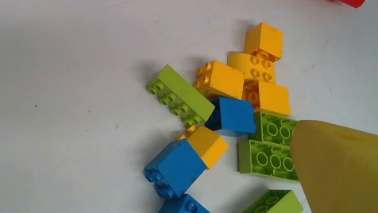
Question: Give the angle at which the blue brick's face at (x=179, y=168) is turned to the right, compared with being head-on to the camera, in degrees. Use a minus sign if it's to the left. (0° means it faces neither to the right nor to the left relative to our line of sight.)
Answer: 25

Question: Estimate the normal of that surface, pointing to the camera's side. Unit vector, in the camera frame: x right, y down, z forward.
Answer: x=0.45, y=-0.23, z=-0.86

